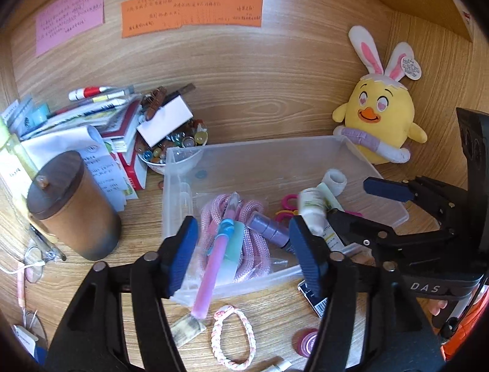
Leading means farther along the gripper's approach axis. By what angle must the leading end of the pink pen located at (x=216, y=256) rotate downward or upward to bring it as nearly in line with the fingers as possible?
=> Turn it 7 deg down.
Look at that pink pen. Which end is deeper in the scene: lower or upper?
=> Upper.
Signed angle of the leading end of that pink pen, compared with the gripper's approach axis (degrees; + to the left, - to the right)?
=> -7
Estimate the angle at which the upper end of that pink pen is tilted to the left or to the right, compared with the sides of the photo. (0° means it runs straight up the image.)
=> 18 deg right.
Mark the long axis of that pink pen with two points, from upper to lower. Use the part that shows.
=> (x=236, y=192) and (x=196, y=318)
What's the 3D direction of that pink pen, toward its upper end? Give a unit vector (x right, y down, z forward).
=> x=0.11, y=-0.44, z=0.89
